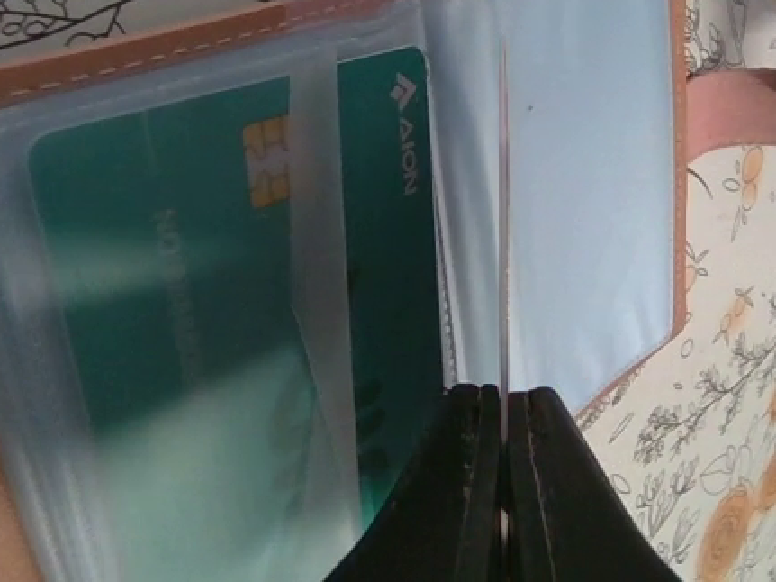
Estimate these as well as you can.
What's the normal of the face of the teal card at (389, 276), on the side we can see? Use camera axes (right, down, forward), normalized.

(0.61, 0.33, -0.72)

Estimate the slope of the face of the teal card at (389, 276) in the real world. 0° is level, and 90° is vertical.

1°

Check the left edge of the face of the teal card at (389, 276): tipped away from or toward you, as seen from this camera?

Toward me

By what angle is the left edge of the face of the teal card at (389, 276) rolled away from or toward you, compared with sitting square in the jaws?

46° toward me

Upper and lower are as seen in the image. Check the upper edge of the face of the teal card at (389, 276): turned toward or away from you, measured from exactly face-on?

Toward me

